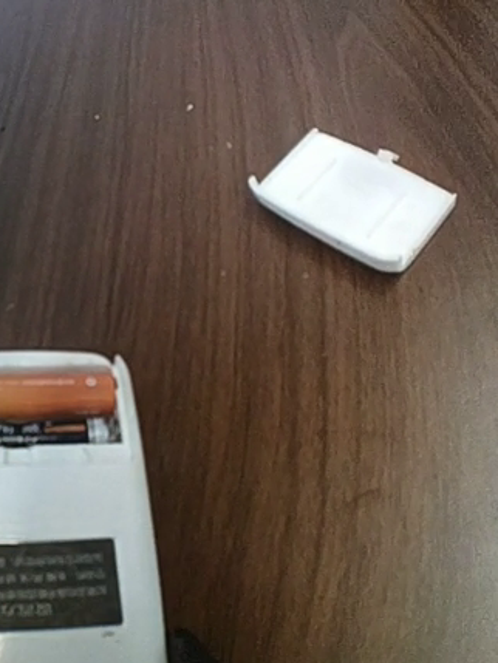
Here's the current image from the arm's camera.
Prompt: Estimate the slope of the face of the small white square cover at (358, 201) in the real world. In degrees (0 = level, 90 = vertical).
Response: 2 degrees

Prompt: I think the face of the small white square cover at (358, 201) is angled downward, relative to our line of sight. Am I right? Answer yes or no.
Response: No

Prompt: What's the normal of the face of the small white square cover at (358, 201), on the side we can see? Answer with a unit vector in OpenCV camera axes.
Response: x=-0.18, y=-0.51, z=-0.84

